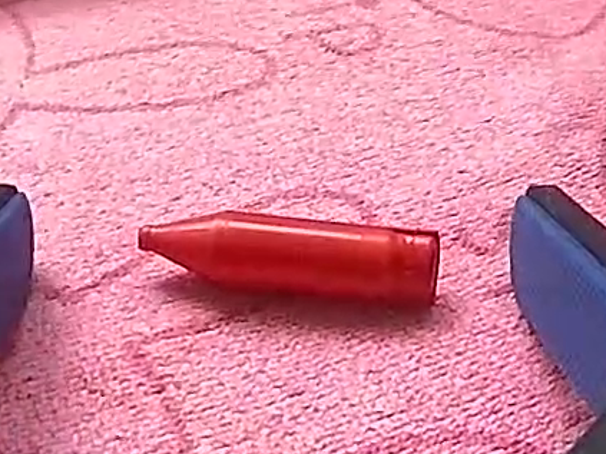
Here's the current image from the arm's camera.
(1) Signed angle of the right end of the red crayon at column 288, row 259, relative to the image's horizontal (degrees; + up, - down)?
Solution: -6
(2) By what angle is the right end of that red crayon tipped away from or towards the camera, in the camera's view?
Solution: Towards the camera by 6 degrees.
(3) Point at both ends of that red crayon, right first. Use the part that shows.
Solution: column 440, row 274 and column 137, row 240
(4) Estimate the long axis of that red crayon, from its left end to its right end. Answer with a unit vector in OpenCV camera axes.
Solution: (0.99, 0.11, -0.10)
